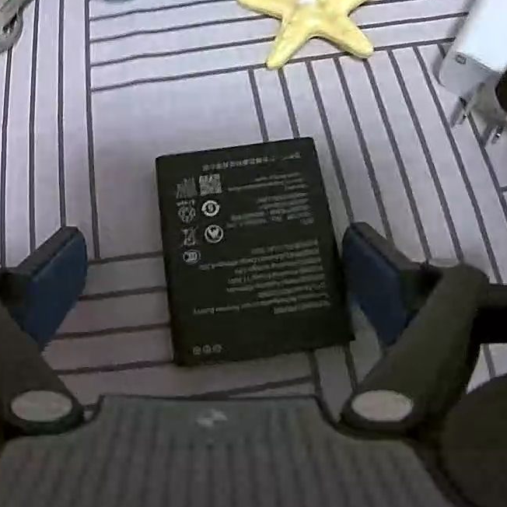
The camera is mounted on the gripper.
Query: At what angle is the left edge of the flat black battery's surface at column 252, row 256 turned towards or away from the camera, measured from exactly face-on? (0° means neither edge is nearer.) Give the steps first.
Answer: Normal (right, down, forward): [0.02, -0.26, -0.97]
Result: 1° towards the camera.
